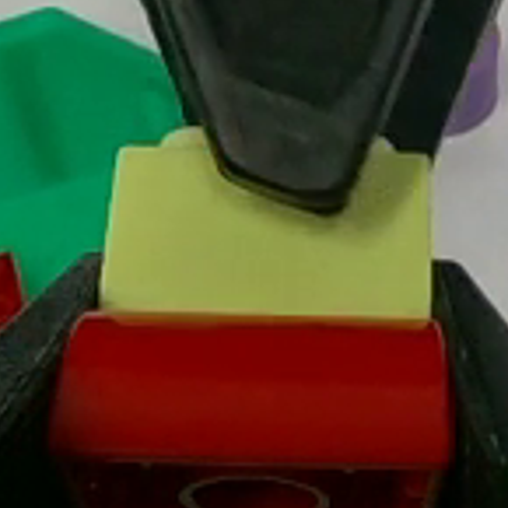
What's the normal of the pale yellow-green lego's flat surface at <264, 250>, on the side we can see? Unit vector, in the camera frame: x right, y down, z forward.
(-0.04, -0.47, -0.88)

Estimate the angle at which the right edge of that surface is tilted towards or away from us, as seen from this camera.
towards us by 2°

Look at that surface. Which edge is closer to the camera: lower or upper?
the lower edge

